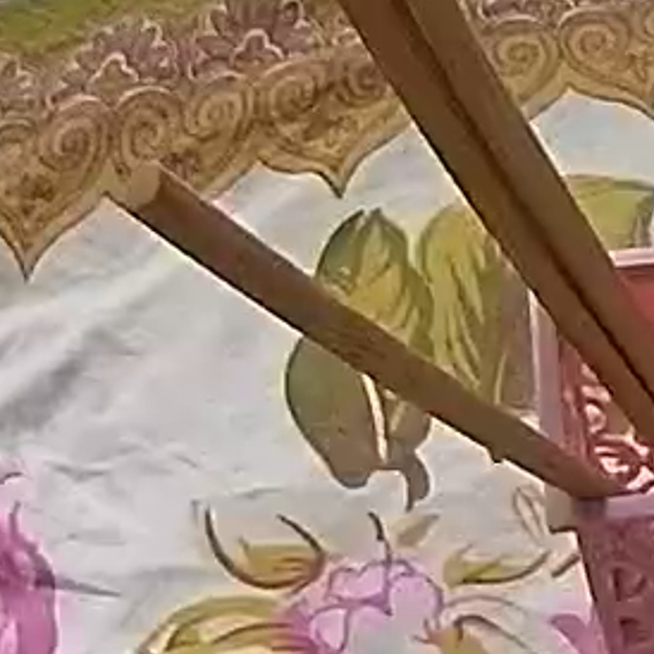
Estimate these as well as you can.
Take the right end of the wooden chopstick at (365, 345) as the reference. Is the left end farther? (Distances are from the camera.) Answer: no
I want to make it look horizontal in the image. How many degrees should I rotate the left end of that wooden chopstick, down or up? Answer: turn it down by 34°
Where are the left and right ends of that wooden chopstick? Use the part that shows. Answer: (134, 179) and (608, 497)
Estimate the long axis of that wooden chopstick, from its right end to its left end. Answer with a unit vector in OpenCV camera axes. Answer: x=-0.61, y=-0.38, z=-0.69
